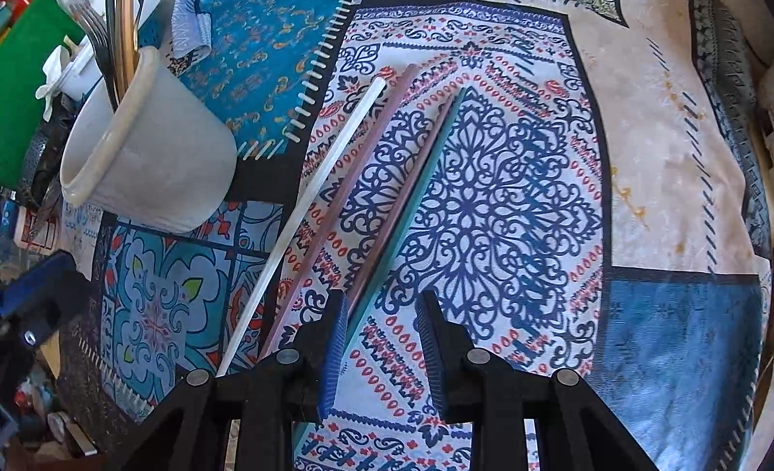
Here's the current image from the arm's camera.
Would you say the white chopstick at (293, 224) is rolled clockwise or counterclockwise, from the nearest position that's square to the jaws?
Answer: Clockwise
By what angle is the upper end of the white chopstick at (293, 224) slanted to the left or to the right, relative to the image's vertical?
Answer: 29° to the right
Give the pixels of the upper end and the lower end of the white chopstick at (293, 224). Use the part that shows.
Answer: (382, 78) and (220, 377)
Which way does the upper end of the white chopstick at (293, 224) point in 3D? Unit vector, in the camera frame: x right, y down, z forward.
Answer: (0.47, -0.88, 0.11)
